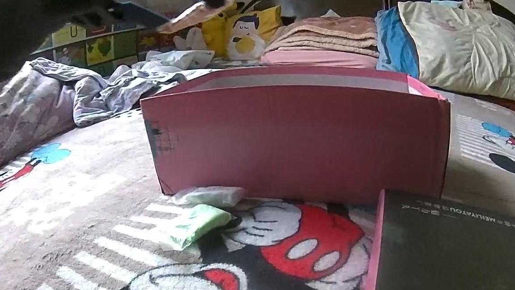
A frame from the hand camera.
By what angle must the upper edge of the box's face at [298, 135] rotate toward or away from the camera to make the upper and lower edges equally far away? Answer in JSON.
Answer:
{"turn": "away", "degrees": 17}
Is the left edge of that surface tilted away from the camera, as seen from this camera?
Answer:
Yes.
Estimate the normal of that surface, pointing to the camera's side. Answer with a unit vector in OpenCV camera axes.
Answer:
[-0.26, 0.32, -0.91]
